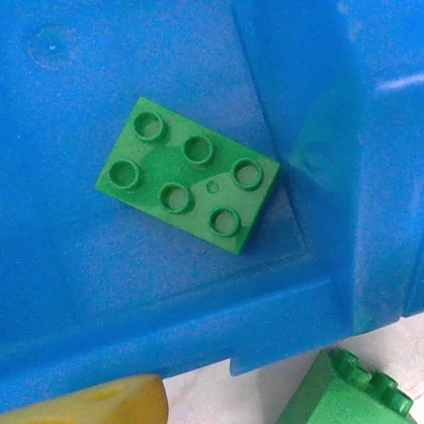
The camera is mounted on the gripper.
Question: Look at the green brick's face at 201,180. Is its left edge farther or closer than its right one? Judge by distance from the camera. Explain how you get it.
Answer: Normal (right, down, forward): (-0.14, -0.05, -0.99)
Result: farther

